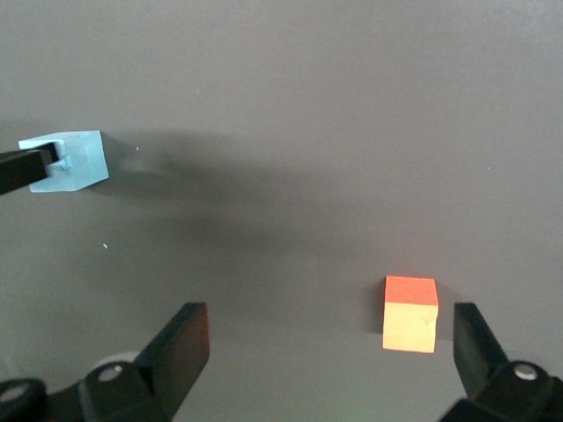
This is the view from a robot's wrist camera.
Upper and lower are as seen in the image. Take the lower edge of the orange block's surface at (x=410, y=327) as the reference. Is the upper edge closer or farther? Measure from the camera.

closer

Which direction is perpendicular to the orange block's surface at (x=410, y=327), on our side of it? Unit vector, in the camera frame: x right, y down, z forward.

x=-0.25, y=0.29, z=-0.92

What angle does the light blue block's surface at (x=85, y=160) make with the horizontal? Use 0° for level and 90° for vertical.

86°

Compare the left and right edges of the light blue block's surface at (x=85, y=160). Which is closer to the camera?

the left edge

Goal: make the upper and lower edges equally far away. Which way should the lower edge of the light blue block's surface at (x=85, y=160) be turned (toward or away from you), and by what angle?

turn it 4° away from me

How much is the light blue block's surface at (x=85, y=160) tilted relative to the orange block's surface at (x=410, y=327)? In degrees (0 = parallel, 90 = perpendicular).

85°

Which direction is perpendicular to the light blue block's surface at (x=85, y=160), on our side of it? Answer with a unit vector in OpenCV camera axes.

x=0.94, y=-0.01, z=-0.35

